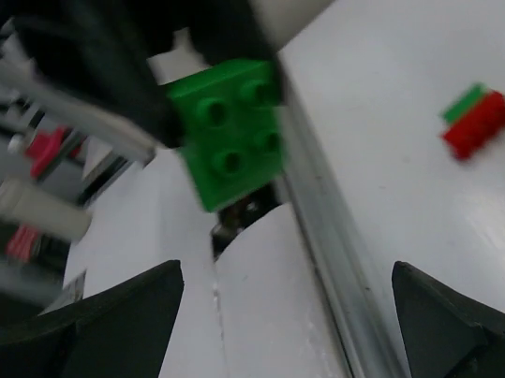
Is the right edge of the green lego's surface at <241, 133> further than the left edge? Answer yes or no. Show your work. Normal (right, down, forward): (0.37, 0.50, -0.79)
Result: Yes
